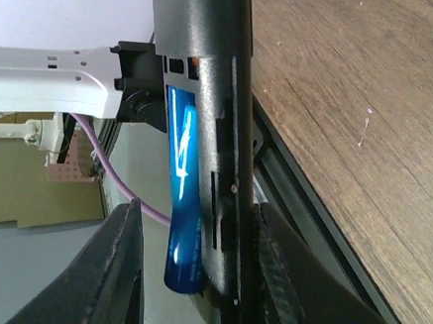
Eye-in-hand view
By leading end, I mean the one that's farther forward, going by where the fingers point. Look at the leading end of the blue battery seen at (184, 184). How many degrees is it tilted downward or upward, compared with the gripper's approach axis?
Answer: upward by 64°
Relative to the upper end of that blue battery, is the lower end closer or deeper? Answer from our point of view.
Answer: deeper
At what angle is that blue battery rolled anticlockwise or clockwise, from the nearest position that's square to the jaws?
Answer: anticlockwise by 1°
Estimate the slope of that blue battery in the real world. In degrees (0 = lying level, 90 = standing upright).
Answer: 7°
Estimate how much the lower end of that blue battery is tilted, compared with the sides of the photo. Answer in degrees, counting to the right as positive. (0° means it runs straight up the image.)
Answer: 1
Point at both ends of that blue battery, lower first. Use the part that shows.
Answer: (186, 294) and (182, 87)
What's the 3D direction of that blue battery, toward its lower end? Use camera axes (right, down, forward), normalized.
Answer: (0.02, 0.99, 0.17)
